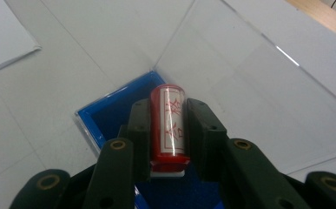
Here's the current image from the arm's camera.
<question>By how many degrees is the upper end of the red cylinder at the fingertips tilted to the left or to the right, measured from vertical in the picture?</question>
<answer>0°</answer>
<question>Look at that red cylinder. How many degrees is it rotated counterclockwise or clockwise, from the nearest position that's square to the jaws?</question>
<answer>2° clockwise</answer>
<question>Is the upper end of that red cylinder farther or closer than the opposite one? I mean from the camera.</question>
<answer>farther</answer>
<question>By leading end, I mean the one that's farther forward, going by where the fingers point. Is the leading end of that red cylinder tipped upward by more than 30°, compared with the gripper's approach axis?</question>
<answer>yes</answer>
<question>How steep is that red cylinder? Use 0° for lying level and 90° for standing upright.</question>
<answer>3°</answer>
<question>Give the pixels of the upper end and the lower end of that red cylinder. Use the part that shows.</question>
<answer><168, 84> and <168, 172></answer>
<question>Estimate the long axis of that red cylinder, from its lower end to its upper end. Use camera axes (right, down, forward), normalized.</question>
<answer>(0.00, -0.93, 0.37)</answer>
